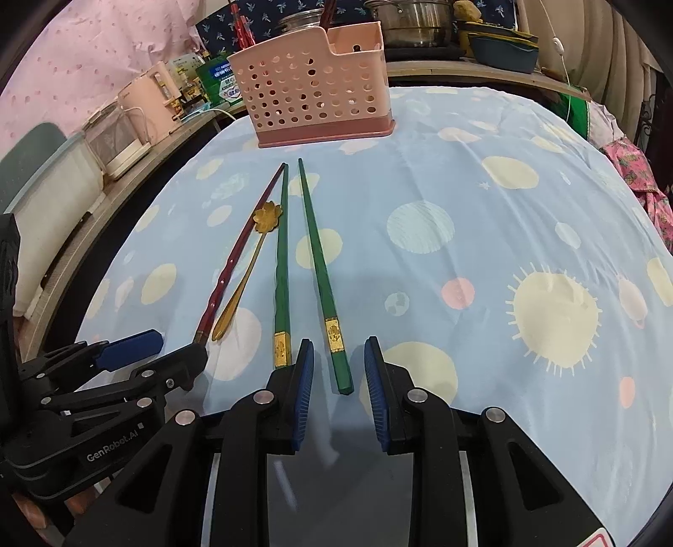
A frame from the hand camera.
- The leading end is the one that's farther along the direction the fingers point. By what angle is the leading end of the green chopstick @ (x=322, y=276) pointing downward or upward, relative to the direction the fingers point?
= Up by 36 degrees
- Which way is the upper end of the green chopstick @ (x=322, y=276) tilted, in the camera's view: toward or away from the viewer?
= Away
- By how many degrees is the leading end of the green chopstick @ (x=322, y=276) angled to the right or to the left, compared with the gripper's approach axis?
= Left by 13 degrees
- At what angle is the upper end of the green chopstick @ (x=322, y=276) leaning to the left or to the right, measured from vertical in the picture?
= Left by 11 degrees
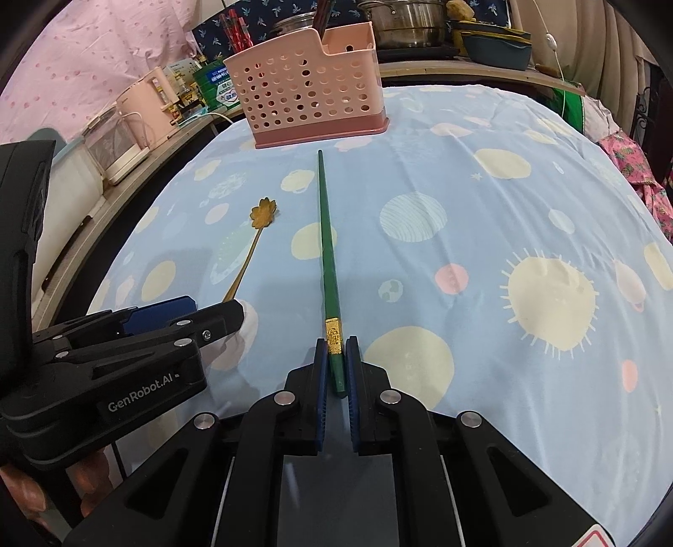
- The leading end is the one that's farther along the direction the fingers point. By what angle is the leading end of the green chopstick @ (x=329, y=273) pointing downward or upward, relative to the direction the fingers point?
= Up by 37 degrees
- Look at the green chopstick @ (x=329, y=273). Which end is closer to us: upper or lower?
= Lower
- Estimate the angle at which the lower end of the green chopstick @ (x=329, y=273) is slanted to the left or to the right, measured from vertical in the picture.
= Right by 4 degrees
